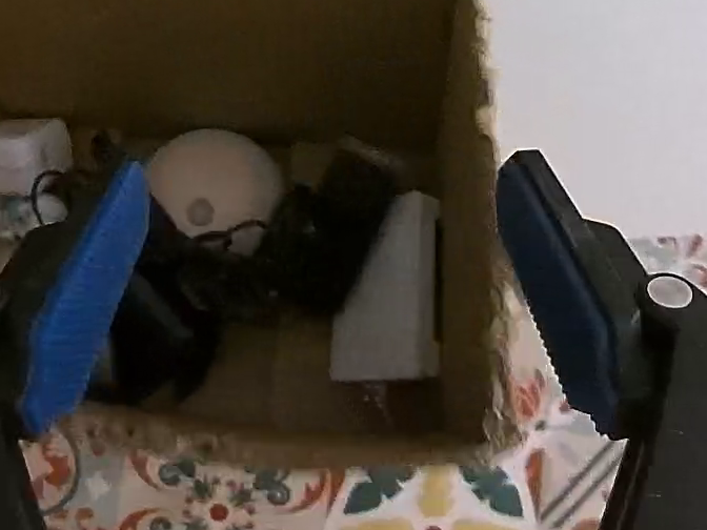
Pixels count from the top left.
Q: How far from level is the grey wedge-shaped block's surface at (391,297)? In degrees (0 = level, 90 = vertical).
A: 46°.
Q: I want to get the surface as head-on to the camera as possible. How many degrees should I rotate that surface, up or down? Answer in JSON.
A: {"turn": "down", "degrees": 2}
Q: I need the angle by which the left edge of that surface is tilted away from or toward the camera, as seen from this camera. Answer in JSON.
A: {"direction": "away", "degrees": 44}
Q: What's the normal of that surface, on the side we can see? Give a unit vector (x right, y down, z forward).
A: (-0.73, -0.07, -0.68)
